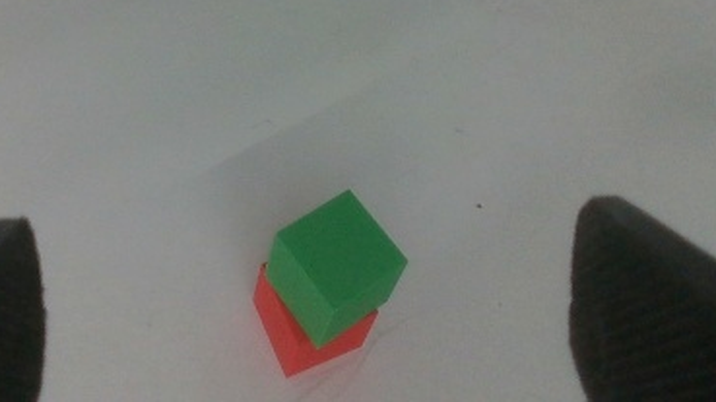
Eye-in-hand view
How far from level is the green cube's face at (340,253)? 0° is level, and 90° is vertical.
6 deg

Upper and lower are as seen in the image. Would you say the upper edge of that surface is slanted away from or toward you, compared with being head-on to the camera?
away

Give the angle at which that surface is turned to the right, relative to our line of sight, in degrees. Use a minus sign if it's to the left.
6

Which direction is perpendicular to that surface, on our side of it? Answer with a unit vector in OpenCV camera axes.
(0.11, -0.42, -0.90)

